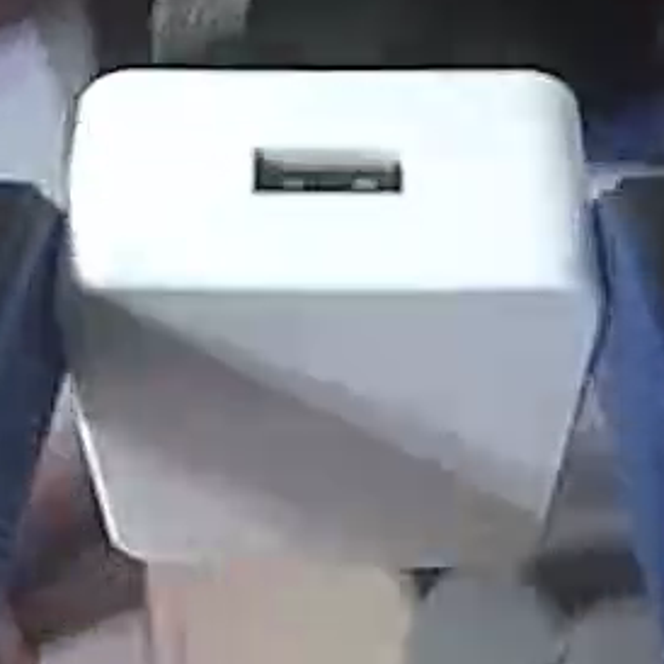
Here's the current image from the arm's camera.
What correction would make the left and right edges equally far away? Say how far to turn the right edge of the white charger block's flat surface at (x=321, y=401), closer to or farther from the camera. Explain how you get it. Normal (right, down, forward): [-0.01, 0.82, -0.57]
Result: turn it farther from the camera by 2°
